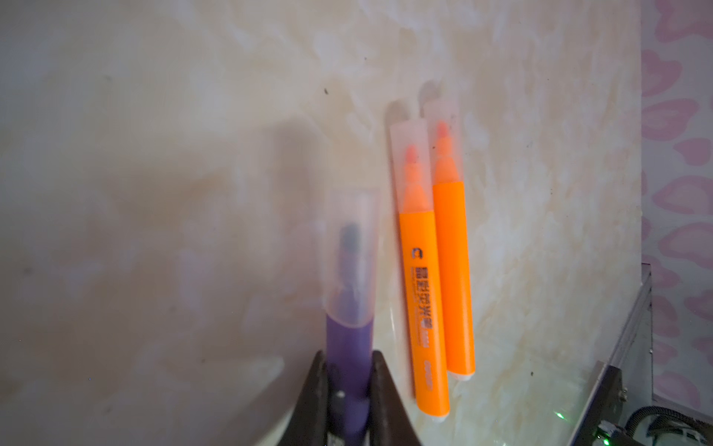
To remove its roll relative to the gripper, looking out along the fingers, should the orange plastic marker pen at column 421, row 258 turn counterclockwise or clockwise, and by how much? Turn it CW by 7 degrees.
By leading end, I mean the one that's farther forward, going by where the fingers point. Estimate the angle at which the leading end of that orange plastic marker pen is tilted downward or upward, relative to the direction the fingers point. Up by 69 degrees.
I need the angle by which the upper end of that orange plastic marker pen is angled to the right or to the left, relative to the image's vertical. Left by 5 degrees.
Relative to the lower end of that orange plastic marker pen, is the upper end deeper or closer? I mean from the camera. Closer.
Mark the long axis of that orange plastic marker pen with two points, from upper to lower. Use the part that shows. column 408, row 120 and column 435, row 419
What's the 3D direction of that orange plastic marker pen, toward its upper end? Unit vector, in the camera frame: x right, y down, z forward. (-0.12, -0.99, -0.10)
